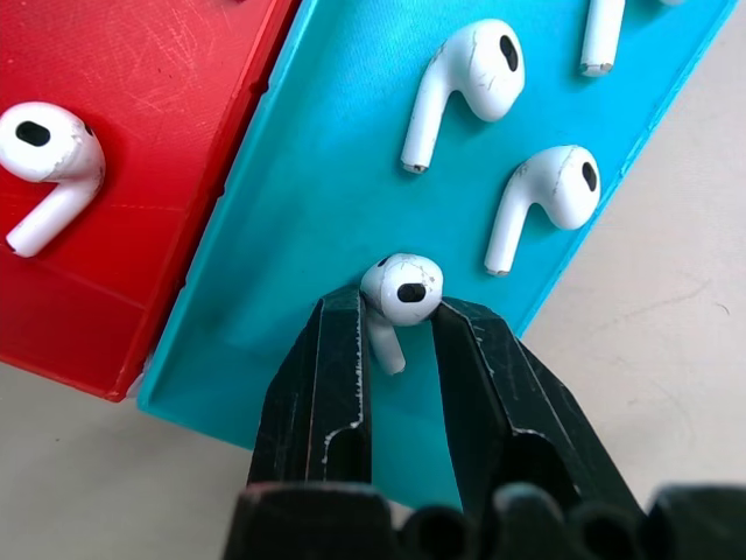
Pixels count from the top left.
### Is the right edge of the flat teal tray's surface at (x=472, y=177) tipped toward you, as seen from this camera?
No.

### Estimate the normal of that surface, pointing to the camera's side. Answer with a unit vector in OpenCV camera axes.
(0.17, 0.31, -0.94)

